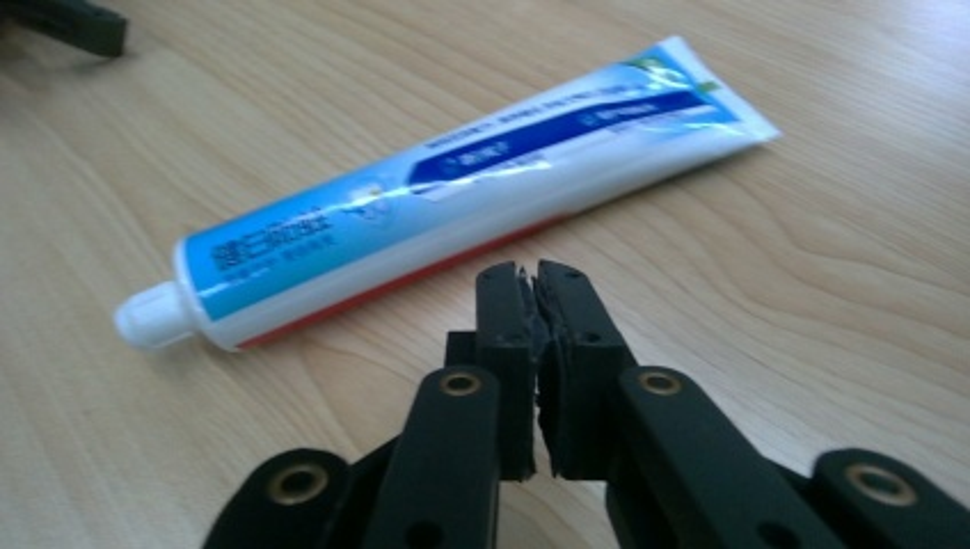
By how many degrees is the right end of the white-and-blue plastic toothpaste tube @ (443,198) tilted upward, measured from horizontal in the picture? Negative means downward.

23

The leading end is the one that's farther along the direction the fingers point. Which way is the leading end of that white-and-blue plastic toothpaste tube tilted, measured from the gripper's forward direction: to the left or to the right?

Right.

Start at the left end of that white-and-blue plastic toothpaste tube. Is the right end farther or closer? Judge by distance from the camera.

Farther.

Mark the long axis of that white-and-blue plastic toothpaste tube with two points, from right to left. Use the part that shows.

(758,65) and (121,336)

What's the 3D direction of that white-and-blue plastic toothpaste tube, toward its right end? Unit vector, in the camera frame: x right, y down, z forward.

x=0.89, y=-0.42, z=0.21

